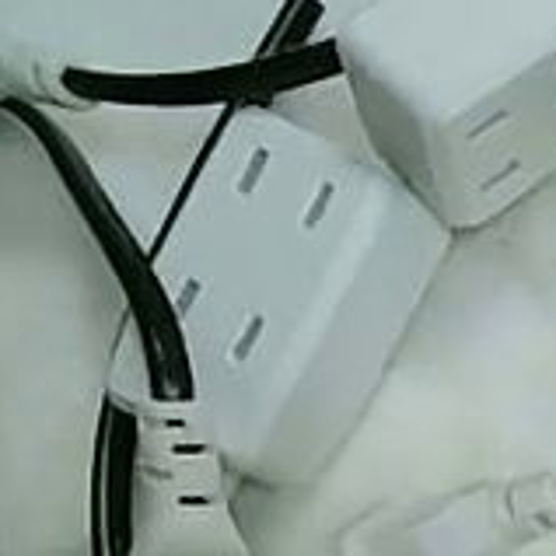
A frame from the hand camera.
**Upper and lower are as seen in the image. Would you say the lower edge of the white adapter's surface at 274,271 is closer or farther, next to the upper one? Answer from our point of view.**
Closer.

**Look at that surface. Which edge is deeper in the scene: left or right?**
Left.

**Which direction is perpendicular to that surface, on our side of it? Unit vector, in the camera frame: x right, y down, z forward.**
(-0.54, -0.34, -0.77)

